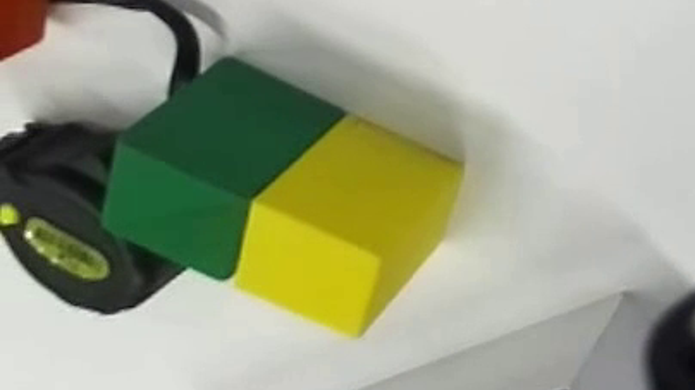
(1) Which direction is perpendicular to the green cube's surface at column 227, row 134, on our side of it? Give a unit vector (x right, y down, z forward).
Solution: (0.03, -0.56, -0.82)
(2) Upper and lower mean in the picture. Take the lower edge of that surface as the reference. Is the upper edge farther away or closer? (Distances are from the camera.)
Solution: Farther away.
